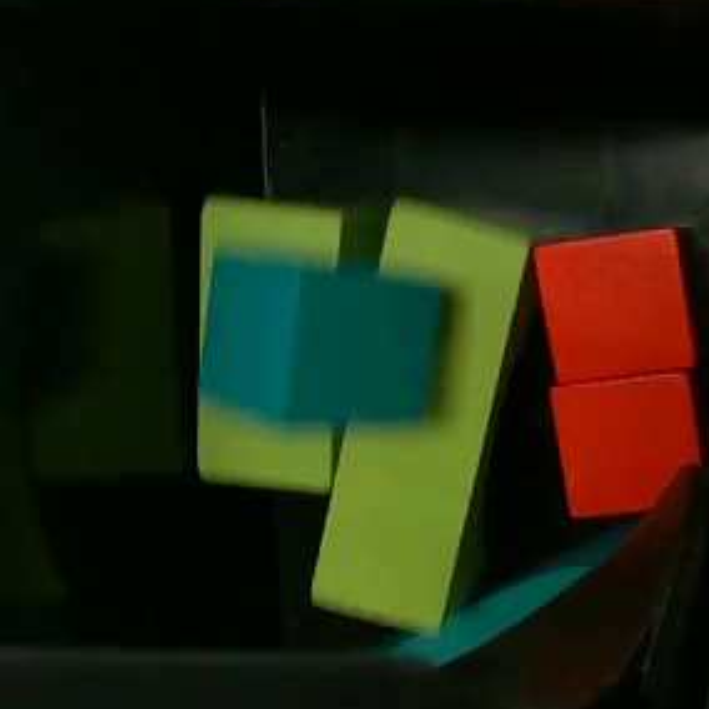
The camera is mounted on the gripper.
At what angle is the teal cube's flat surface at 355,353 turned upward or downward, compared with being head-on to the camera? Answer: Downward by 10 degrees.
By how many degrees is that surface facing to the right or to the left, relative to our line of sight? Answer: To the right by 27 degrees.
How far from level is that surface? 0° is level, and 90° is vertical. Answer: 49 degrees.
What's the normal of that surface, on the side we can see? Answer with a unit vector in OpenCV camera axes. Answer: [0.45, 0.16, -0.88]
